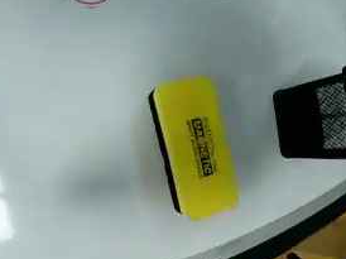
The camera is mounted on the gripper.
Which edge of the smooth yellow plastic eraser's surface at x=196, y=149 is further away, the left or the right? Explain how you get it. Normal (right, down, forward): (0.29, -0.08, -0.95)
Result: right
